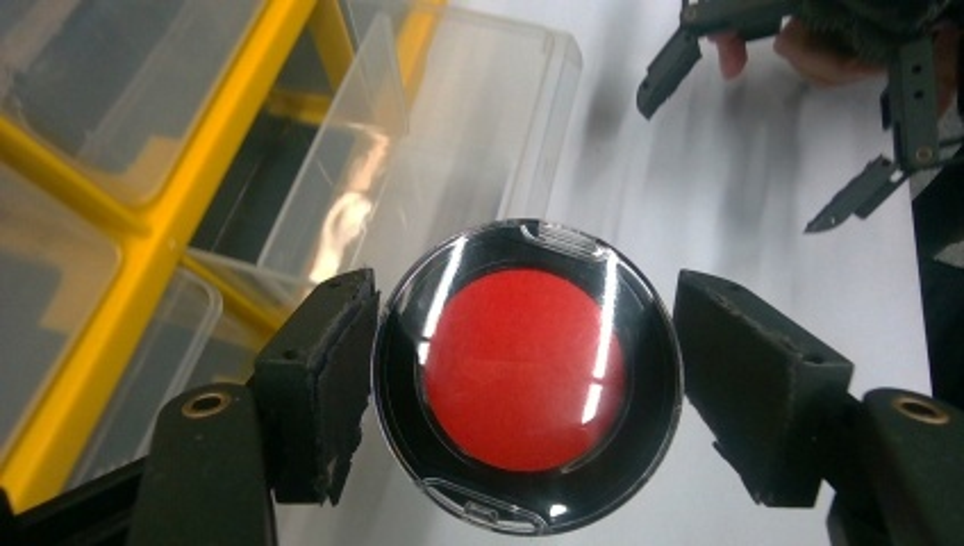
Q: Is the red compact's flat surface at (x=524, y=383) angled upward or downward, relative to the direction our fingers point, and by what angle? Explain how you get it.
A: Normal (right, down, forward): x=0.00, y=-0.29, z=-0.96
Fingers: x=0.00, y=-0.30, z=0.95
Result: Up by 34°
